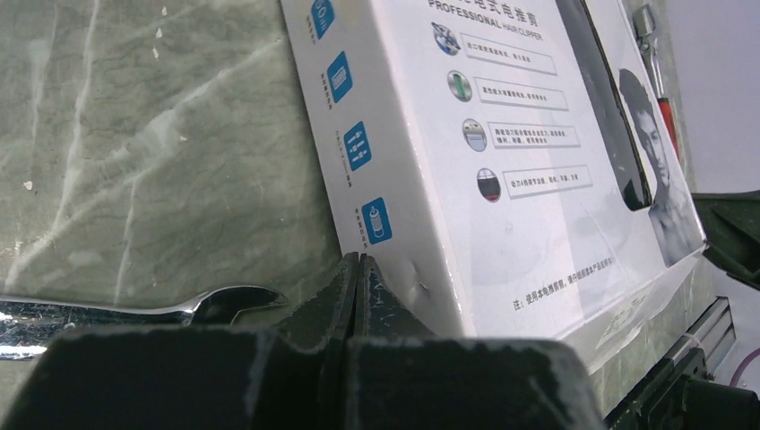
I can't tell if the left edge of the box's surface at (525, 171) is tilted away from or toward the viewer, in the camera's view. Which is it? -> toward
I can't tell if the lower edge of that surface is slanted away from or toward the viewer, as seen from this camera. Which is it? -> toward
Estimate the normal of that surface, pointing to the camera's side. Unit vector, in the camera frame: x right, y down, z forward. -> x=0.55, y=-0.24, z=-0.80
